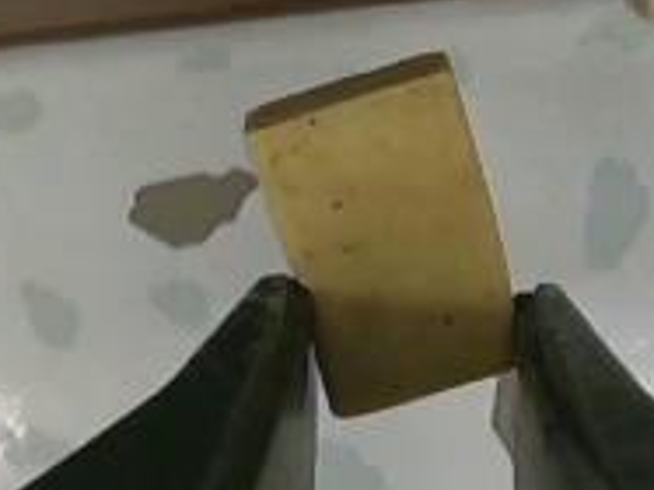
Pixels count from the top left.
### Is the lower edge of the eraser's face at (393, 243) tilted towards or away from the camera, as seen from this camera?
Away.

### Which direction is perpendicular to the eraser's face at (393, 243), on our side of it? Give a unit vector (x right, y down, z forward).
[-0.06, 0.25, -0.97]

